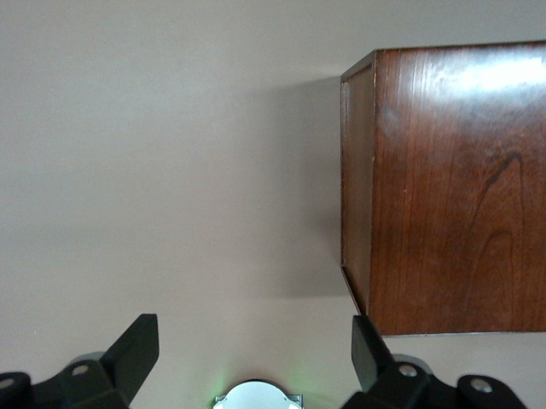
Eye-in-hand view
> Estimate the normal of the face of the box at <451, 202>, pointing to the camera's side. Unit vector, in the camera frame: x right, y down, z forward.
[-0.02, 0.24, -0.97]
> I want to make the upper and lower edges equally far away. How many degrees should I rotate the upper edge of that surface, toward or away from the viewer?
turn it away from the viewer by 15 degrees
